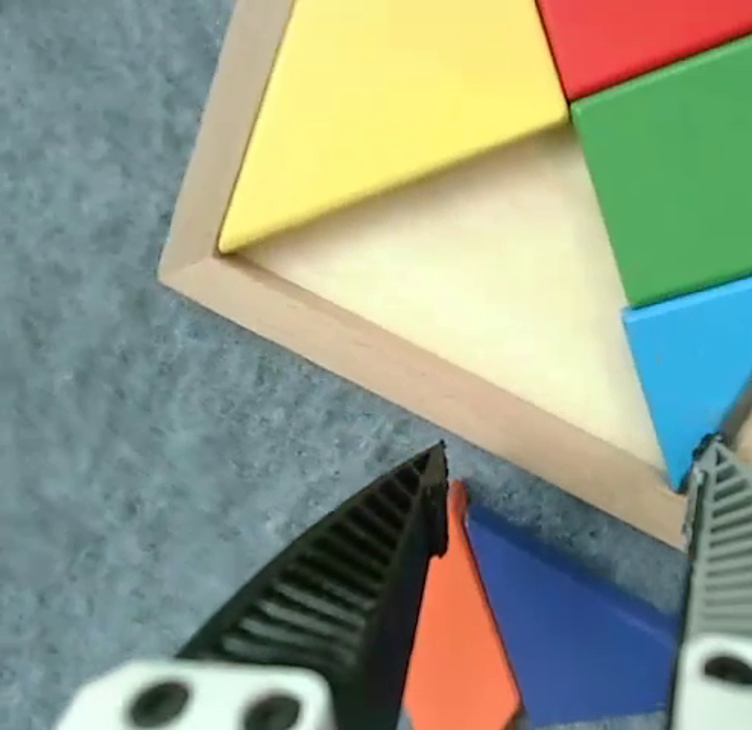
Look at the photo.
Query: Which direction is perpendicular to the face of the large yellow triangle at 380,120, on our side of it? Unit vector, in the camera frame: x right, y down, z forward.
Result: x=-0.37, y=0.27, z=-0.89
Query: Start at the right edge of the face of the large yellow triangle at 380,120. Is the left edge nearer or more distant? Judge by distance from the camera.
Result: More distant
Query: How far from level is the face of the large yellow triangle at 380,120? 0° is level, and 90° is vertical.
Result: 2°
